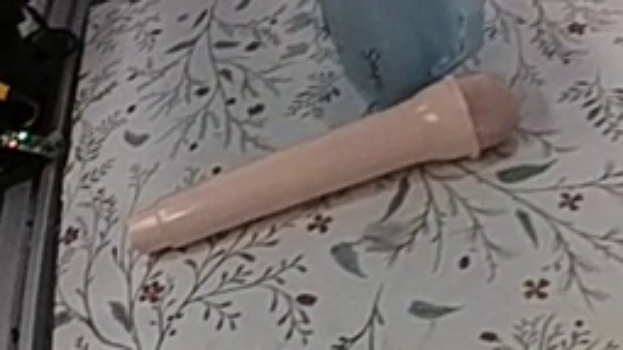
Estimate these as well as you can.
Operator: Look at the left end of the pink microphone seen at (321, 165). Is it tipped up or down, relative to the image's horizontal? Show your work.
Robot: Ends: left (130, 241); right (514, 95)
Result: down
